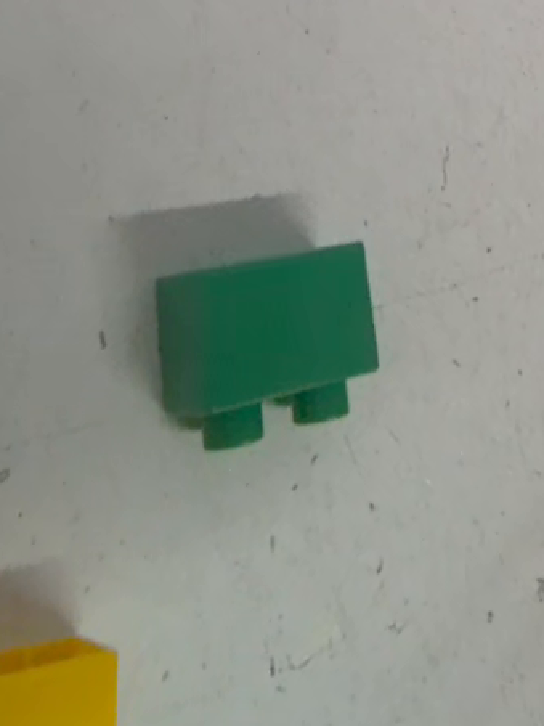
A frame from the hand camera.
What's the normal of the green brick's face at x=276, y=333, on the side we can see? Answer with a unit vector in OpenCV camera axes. [0.47, -0.04, -0.88]
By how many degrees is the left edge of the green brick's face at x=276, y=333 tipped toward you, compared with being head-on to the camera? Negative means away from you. 28
